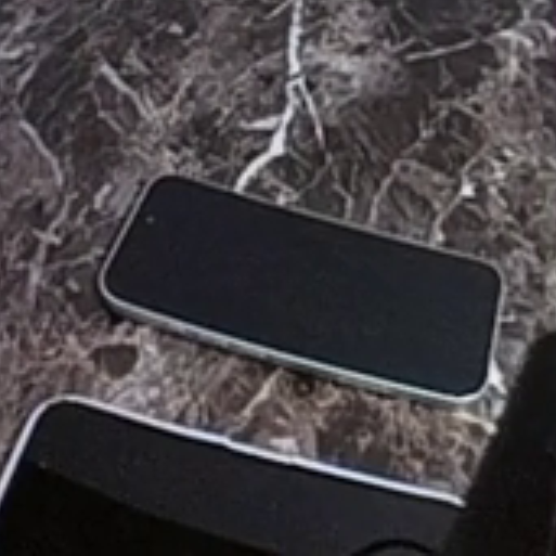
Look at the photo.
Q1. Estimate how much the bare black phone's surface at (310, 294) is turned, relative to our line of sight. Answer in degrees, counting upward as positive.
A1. 35

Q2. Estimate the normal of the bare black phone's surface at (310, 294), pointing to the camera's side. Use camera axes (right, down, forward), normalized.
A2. [0.05, -0.58, -0.81]

